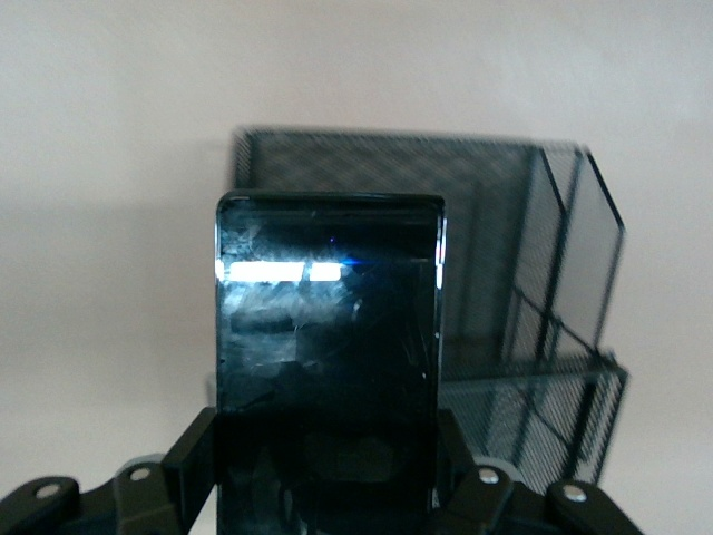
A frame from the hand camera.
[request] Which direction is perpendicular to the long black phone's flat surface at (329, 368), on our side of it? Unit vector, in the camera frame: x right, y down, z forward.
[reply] [-0.02, 0.08, -1.00]
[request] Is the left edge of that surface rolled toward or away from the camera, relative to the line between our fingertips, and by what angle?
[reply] away from the camera by 2°
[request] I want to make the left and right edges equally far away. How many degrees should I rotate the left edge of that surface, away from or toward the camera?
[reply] turn it toward the camera by 5°
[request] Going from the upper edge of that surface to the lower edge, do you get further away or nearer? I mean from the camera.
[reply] further away
